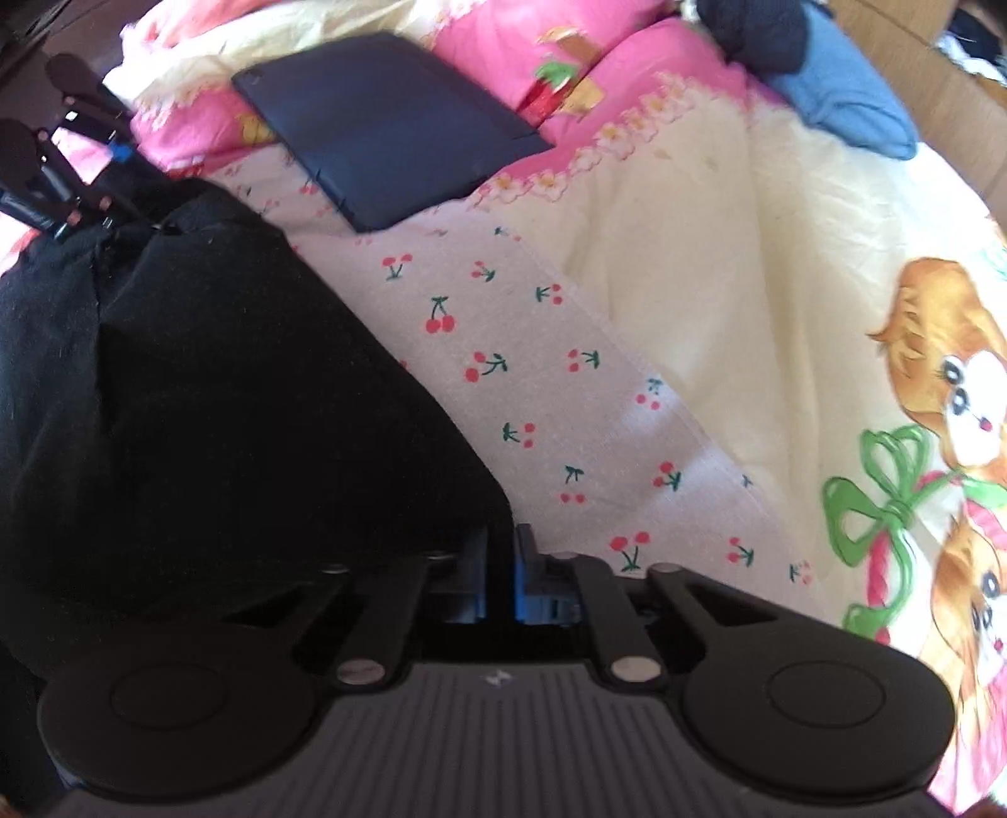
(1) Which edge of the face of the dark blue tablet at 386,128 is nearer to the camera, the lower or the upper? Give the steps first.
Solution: Normal (right, down, forward): x=0.19, y=-0.34, z=-0.92
Result: The lower edge
